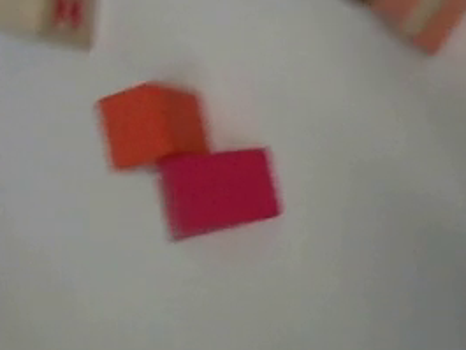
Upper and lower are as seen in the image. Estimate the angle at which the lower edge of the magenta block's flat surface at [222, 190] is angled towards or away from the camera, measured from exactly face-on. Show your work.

Normal (right, down, forward): (0.18, -0.19, -0.97)
Result: Towards the camera by 10°

